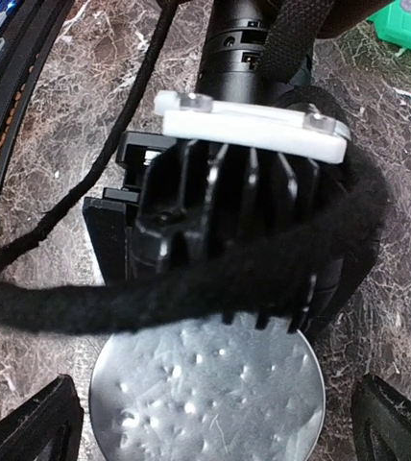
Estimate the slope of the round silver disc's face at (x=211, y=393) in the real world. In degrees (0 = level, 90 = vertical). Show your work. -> Normal (right, down, forward): [0.04, -0.39, -0.92]
Up: [0.03, -0.32, -0.95]
Result: 4 degrees
